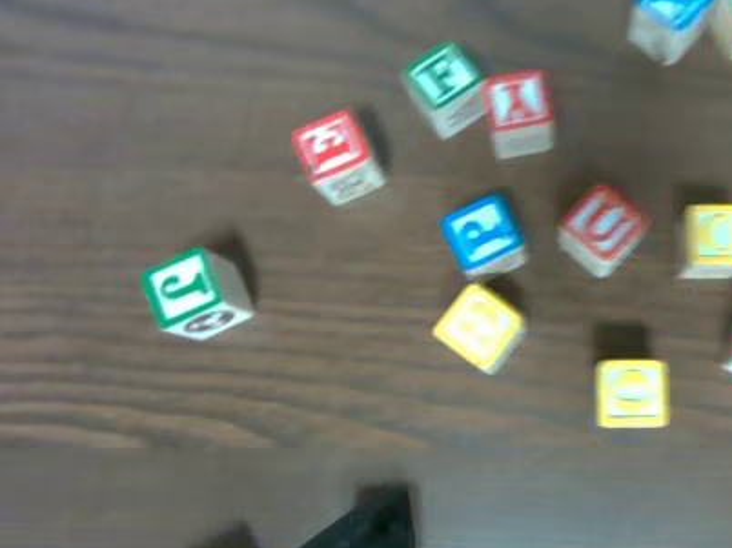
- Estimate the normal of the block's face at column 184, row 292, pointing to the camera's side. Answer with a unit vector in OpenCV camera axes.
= x=-0.29, y=-0.24, z=-0.93
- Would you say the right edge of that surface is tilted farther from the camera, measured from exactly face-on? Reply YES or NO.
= NO
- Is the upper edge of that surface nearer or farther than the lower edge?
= Farther.
